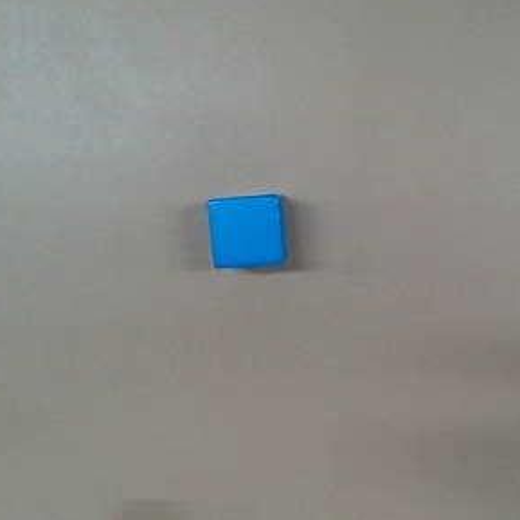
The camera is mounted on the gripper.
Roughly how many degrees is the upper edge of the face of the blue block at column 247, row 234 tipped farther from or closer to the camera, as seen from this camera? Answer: 0 deg.
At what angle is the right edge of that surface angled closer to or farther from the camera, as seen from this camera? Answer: 5 deg closer.
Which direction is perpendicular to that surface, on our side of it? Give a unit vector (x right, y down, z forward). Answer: x=-0.07, y=0.04, z=-1.00
